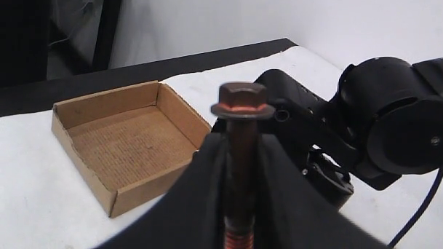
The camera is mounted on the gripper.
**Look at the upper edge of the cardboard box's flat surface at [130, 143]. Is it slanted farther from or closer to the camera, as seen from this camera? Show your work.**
Normal (right, down, forward): x=0.28, y=-0.76, z=-0.59
Result: farther

